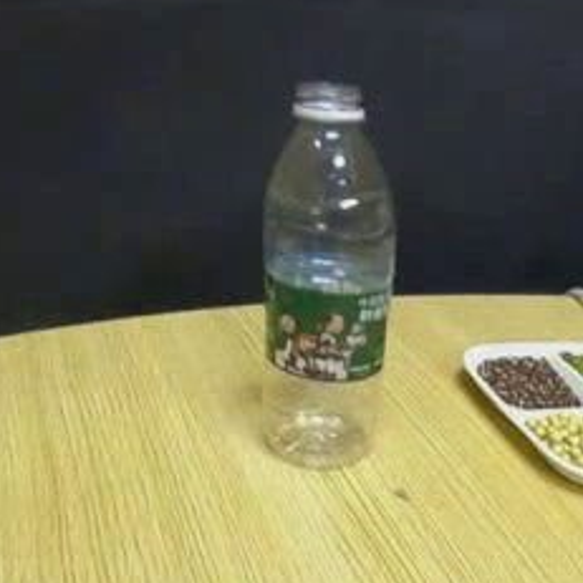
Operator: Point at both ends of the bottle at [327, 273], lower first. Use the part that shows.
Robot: [313, 467] and [326, 83]
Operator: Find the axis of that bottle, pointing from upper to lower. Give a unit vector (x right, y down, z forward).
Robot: x=-0.05, y=0.97, z=0.22
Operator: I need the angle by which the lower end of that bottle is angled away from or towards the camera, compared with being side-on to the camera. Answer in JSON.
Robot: {"direction": "away", "degrees": 12}
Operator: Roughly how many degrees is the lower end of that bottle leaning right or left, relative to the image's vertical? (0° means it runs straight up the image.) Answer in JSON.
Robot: {"direction": "left", "degrees": 2}
